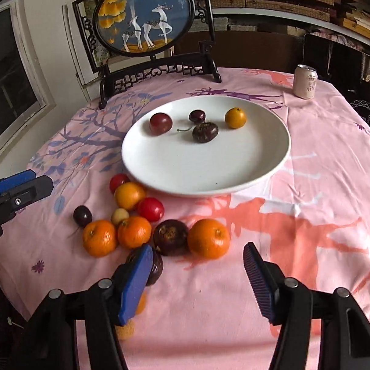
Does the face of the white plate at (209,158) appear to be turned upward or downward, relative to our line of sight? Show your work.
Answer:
Normal (right, down, forward): x=-0.16, y=-0.64, z=-0.75
Result: upward
